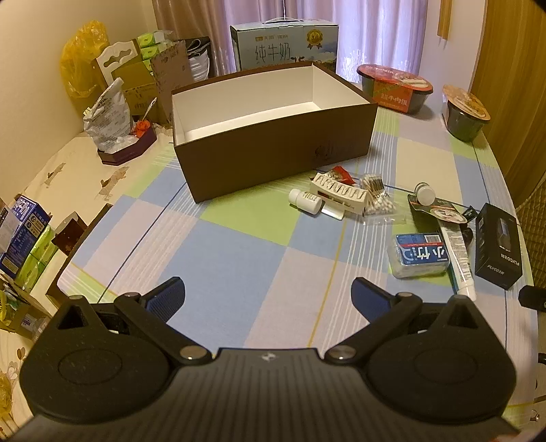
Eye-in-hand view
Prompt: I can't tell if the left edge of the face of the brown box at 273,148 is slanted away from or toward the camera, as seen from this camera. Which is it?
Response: Toward.

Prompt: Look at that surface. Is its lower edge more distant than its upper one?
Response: Yes.

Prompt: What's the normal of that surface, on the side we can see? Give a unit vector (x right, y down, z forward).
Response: x=0.34, y=0.74, z=-0.58

